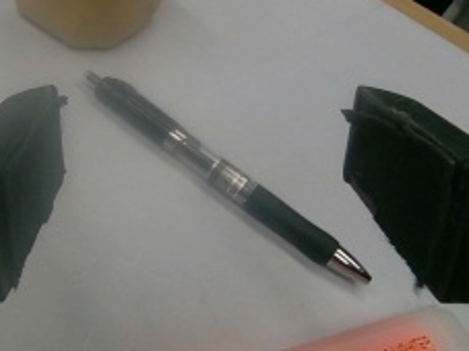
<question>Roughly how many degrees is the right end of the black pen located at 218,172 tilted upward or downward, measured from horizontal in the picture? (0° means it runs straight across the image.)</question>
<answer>Downward by 37 deg</answer>
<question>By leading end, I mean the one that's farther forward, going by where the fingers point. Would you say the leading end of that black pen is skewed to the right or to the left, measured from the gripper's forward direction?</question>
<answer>To the left</answer>
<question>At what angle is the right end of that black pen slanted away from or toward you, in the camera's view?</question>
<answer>Toward me by 12 deg</answer>
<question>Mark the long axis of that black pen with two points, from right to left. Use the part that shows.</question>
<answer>368,283 and 87,74</answer>
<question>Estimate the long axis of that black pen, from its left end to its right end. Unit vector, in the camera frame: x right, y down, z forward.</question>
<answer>[0.80, 0.58, -0.15]</answer>
